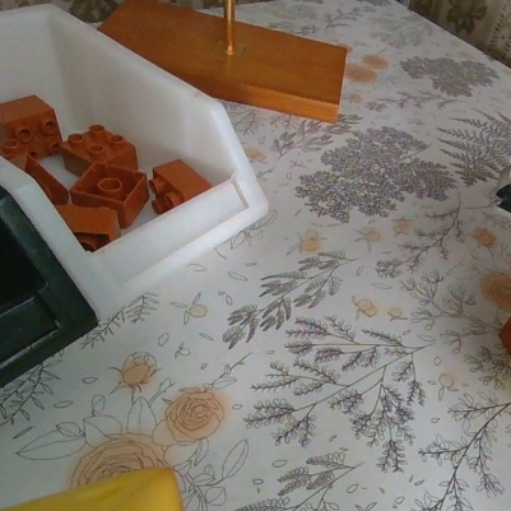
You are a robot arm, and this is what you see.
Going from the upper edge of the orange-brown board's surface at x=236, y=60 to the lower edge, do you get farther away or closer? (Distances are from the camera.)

Closer

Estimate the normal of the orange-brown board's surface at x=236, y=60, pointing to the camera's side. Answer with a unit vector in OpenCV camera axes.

(0.05, -0.69, -0.72)

